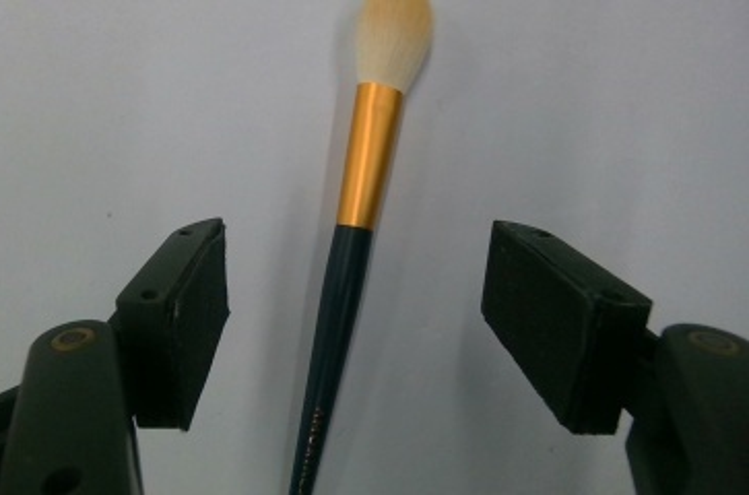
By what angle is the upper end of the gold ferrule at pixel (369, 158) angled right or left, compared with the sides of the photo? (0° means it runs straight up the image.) right by 11 degrees
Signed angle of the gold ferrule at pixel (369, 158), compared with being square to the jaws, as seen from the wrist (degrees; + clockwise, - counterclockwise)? 11
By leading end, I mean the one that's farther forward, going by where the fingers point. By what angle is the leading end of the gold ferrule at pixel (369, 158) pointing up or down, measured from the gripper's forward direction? up by 72 degrees
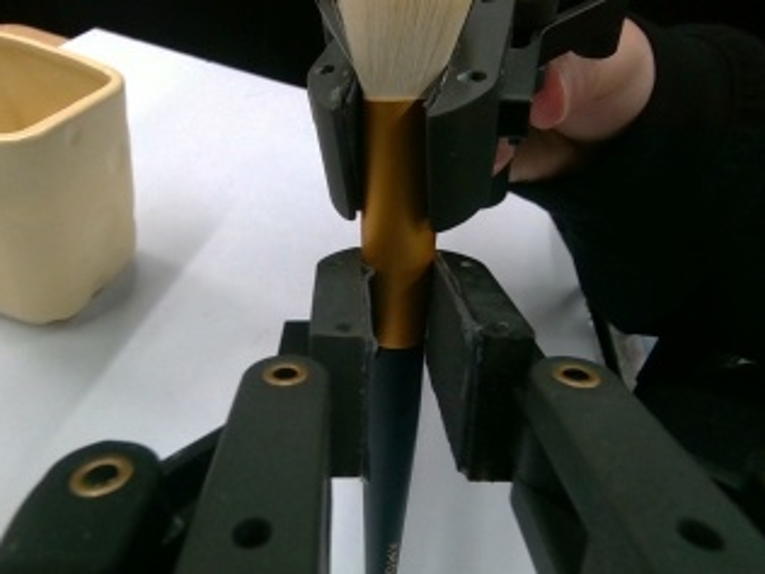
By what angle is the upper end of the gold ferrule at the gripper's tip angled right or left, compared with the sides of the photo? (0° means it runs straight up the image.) left by 3 degrees
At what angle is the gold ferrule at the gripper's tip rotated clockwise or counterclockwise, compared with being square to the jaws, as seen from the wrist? counterclockwise by 5 degrees
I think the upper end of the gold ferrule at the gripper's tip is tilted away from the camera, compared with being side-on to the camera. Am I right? no
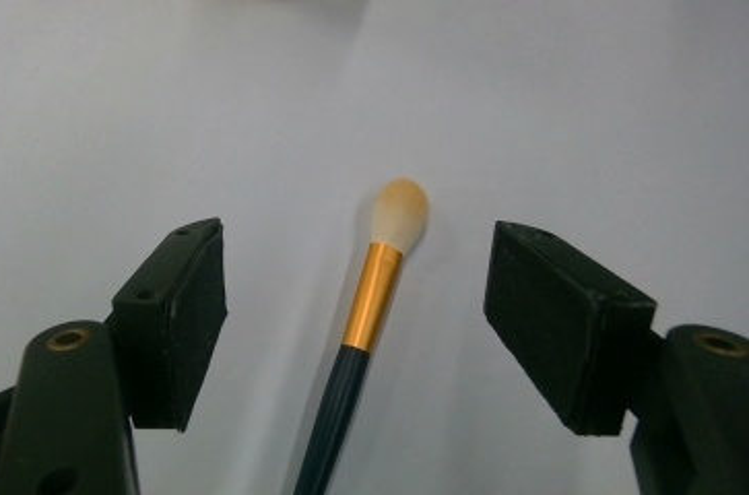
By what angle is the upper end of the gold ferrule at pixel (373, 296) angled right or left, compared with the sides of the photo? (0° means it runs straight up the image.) right by 17 degrees
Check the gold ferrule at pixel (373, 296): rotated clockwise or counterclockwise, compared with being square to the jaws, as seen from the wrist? clockwise
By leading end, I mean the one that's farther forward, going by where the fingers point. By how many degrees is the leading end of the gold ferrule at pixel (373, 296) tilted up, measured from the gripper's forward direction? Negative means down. 49
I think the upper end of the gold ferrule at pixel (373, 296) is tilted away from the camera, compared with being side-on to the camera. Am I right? yes
